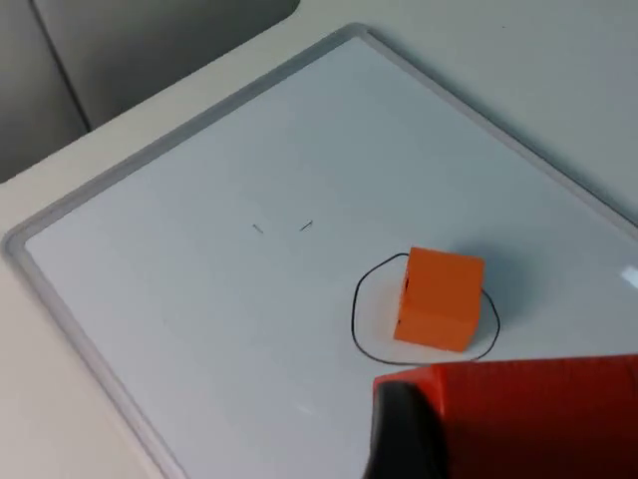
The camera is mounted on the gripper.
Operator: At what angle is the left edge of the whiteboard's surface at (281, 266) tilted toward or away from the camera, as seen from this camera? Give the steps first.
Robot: Normal (right, down, forward): [-0.02, -0.54, -0.84]
Result: away from the camera by 5 deg
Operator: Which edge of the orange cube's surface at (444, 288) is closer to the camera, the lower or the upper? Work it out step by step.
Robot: Normal (right, down, forward): [-0.04, -0.51, -0.86]
Result: the lower edge
